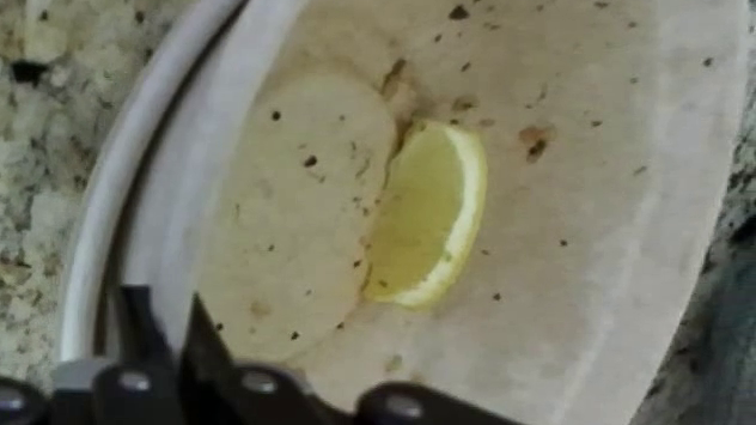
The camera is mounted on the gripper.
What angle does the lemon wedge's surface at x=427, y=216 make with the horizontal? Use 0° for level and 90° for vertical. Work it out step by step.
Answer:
Normal (right, down, forward): [-0.28, 0.13, -0.95]
Up: [0.72, 0.33, -0.61]
Result: 65 degrees
